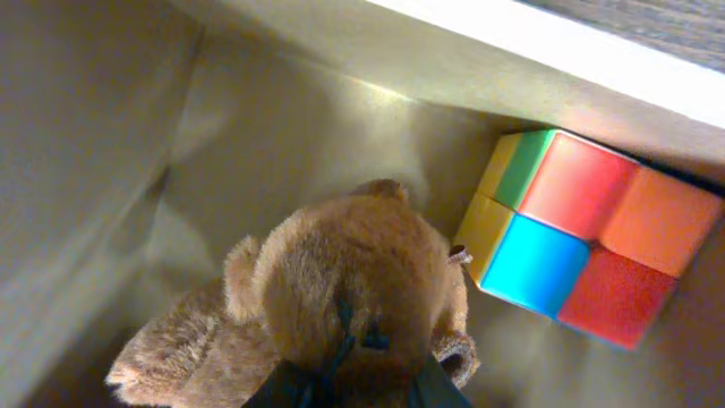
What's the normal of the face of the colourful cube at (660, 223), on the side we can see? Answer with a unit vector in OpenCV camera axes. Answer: x=-0.10, y=0.13, z=-0.99
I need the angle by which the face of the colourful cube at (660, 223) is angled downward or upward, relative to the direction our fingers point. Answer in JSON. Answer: {"direction": "up", "degrees": 17}
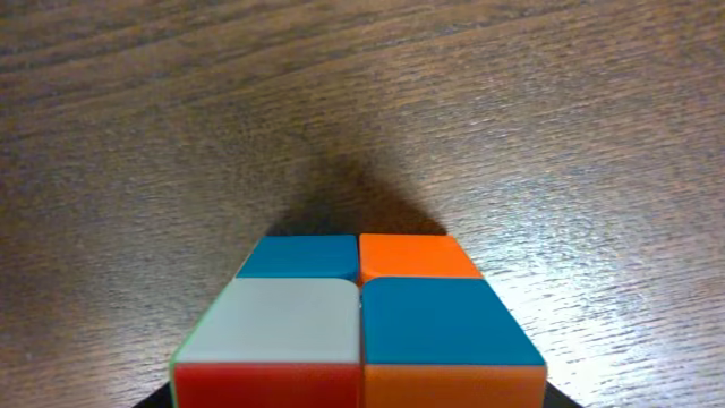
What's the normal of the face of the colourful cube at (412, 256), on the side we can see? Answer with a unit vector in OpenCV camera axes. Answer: x=0.01, y=-0.96, z=-0.27
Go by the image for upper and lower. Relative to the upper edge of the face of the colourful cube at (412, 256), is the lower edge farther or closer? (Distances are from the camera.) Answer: Closer.
